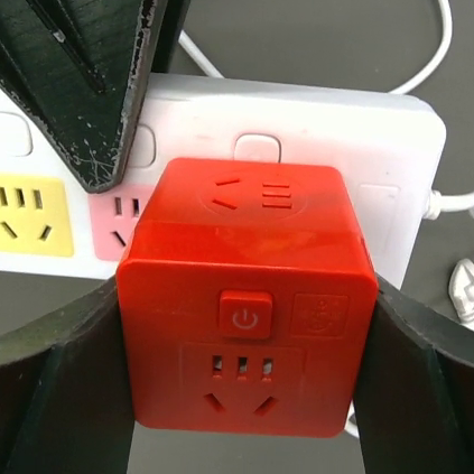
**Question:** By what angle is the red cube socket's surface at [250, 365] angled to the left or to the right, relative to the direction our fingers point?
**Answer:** Left by 1°.

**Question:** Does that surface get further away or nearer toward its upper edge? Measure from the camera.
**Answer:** Nearer.

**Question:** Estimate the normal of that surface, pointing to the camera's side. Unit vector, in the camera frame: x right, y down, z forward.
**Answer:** x=-0.04, y=0.48, z=-0.88

